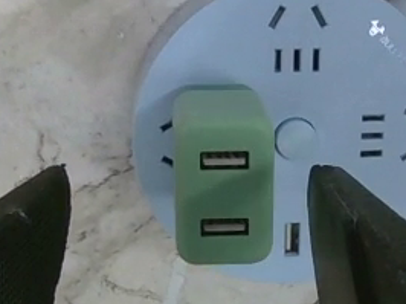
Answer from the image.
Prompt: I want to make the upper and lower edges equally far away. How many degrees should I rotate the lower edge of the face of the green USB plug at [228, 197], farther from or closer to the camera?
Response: turn it 20° closer to the camera

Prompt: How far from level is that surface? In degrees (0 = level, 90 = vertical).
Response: 7°

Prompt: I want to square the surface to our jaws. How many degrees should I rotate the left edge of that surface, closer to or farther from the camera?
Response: 0°

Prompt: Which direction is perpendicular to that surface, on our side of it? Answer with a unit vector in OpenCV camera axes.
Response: x=-0.02, y=0.27, z=-0.96

